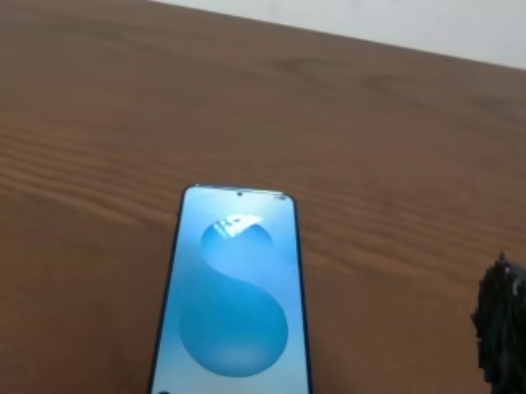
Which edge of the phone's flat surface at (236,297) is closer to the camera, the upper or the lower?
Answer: Lower.
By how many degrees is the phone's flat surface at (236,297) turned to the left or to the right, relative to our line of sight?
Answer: 8° right.
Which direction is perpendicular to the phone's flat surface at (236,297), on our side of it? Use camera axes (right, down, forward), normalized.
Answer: (0.14, -0.73, -0.67)
